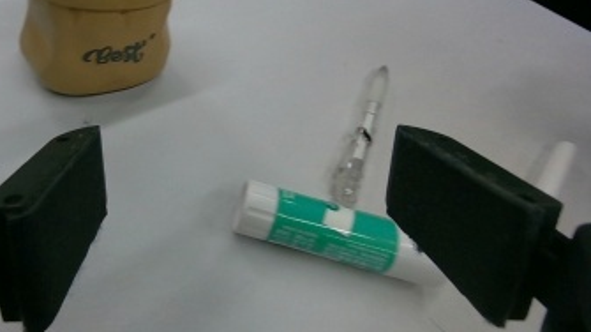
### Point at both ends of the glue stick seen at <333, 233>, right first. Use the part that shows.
<445, 268> and <239, 203>

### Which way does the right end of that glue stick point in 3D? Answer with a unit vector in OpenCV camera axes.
[0.93, 0.29, 0.22]

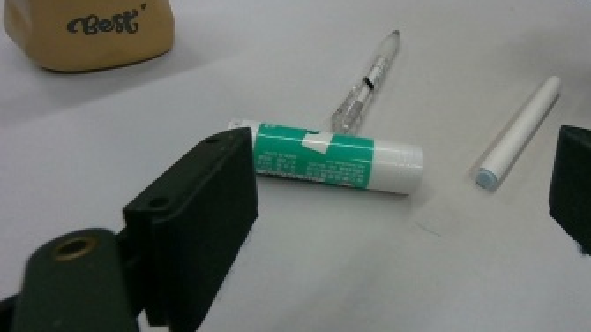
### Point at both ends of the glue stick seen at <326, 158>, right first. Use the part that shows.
<421, 173> and <226, 141>

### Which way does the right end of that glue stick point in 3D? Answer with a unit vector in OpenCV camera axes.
[0.98, 0.17, -0.07]

